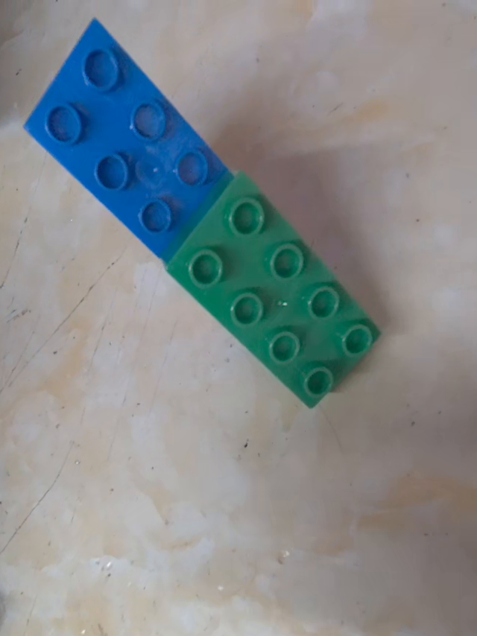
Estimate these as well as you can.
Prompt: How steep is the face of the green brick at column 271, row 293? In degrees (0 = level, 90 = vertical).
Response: 51 deg

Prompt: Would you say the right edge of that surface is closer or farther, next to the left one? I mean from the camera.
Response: Farther

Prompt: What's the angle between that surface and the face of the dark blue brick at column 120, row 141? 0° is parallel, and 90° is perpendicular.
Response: 4 deg

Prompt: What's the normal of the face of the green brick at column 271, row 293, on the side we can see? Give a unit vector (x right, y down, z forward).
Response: (0.24, 0.23, -0.94)

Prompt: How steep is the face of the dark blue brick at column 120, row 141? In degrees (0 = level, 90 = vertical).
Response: 47 deg

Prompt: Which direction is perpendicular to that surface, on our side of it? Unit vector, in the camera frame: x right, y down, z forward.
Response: (0.21, 0.18, -0.96)

